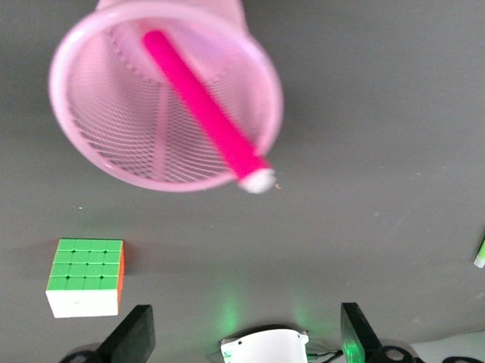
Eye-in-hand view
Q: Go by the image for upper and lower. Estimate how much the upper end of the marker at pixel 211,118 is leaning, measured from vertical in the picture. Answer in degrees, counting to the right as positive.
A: -37
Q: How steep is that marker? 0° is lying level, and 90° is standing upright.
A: 63°
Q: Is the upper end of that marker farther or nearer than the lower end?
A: farther
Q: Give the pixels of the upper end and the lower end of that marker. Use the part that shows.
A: 147,32 and 265,190
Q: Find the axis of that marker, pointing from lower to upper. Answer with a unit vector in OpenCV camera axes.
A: (-0.52, -0.72, 0.46)
